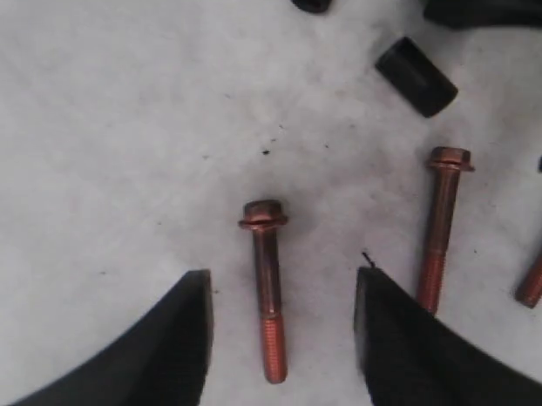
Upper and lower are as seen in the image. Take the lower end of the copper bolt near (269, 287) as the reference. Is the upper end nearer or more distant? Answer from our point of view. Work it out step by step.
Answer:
Ends: upper (261, 200); lower (277, 383)
Axis, lower to upper (right, down, forward): [-0.08, -0.99, -0.10]
Result: Nearer
